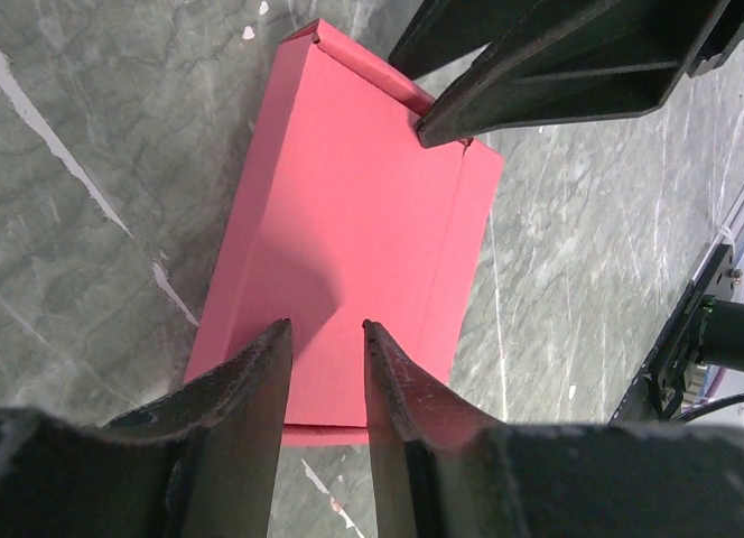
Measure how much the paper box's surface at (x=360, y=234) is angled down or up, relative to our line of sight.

4° down.

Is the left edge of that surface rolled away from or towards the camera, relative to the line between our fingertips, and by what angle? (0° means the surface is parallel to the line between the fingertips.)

35° towards the camera.

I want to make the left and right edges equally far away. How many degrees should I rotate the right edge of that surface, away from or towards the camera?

Turn it 37° towards the camera.

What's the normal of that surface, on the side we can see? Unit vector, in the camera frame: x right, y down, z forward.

[0.62, 0.12, -0.77]

